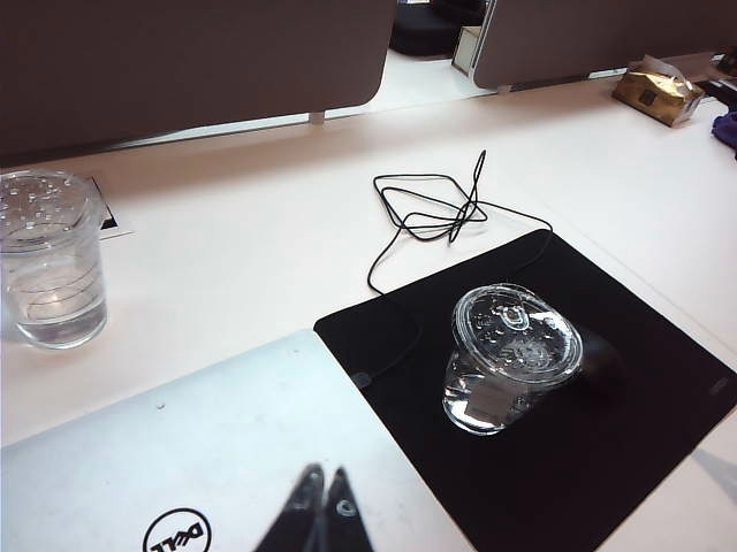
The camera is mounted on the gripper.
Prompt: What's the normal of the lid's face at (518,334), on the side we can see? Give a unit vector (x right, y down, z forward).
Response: x=0.17, y=-0.66, z=-0.74

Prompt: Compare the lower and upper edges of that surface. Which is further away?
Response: The upper edge

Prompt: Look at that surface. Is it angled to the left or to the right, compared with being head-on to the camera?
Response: To the right

